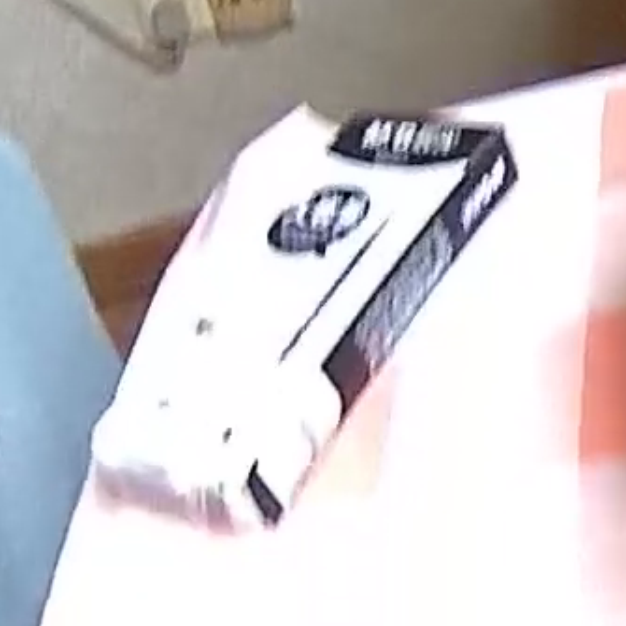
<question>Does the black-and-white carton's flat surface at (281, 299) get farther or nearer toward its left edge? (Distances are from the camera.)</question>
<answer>farther</answer>
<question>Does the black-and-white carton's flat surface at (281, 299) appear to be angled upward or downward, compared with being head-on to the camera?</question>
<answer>upward</answer>
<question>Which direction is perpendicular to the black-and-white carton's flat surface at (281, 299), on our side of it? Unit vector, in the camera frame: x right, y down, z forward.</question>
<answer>x=-0.37, y=-0.75, z=-0.55</answer>
